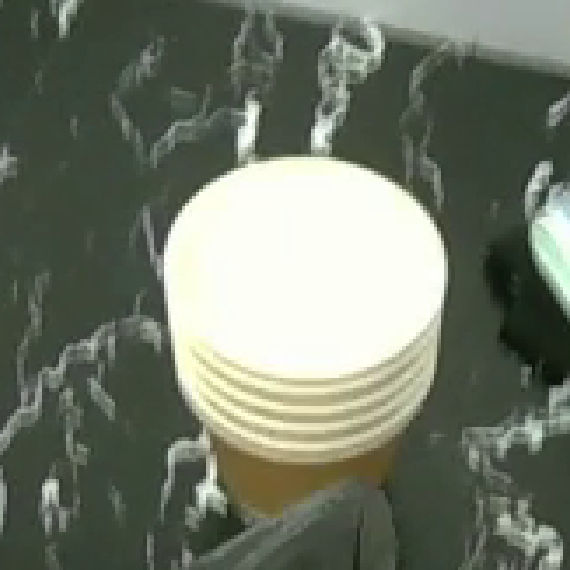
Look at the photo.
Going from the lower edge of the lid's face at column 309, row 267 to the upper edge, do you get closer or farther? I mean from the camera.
Farther
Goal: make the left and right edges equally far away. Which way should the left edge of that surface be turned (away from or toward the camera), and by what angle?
Turn it 1 degree away from the camera
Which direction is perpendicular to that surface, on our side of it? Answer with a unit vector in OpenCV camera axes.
x=0.01, y=-0.58, z=-0.82
